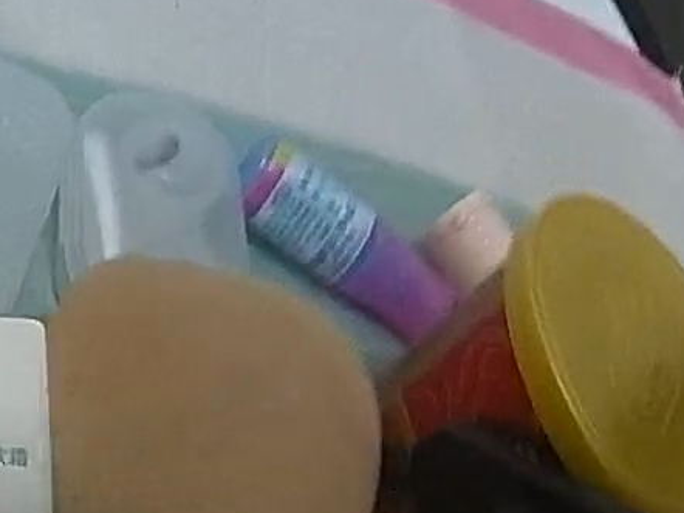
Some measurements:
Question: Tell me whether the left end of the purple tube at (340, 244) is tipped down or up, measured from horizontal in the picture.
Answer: up

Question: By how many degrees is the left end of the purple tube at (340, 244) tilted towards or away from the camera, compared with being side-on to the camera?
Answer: 18 deg towards the camera

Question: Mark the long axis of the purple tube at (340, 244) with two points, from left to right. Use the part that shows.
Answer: (239, 164) and (437, 327)

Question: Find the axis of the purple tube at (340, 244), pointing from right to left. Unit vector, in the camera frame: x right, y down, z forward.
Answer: [-0.76, -0.58, -0.31]

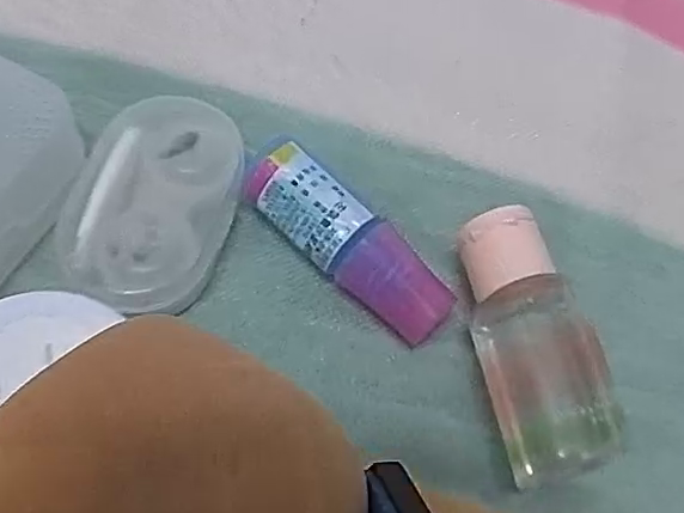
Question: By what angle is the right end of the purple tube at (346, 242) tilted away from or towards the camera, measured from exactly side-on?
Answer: 6 deg towards the camera

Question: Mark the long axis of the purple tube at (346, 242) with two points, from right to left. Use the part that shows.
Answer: (437, 328) and (254, 159)

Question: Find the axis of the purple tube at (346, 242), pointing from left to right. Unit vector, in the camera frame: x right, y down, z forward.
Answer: [0.73, 0.67, -0.09]

